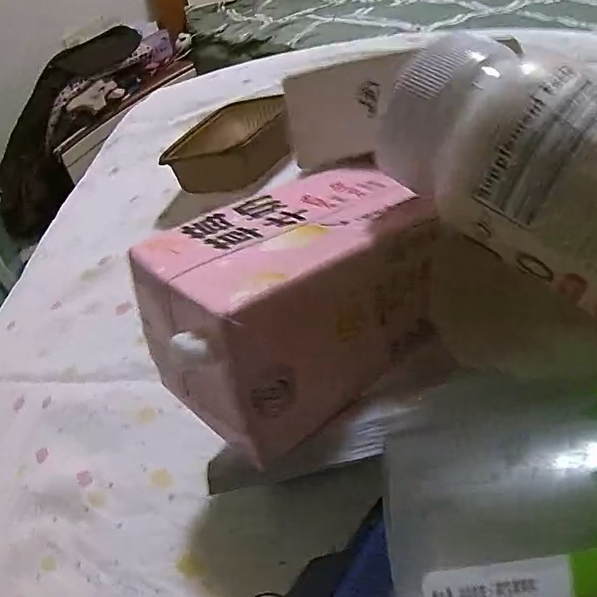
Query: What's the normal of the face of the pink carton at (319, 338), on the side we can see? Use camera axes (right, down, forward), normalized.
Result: x=0.49, y=0.27, z=-0.83
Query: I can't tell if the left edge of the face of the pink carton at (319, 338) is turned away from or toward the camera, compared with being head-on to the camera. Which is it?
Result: Toward the camera
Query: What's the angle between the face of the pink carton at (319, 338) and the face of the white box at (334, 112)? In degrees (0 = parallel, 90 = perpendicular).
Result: 44°
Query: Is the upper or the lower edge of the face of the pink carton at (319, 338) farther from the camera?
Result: The lower edge
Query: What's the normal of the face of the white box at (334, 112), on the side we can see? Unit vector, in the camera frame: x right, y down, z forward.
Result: x=-0.26, y=0.25, z=-0.93
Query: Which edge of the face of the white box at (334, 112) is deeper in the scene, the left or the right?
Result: The left edge
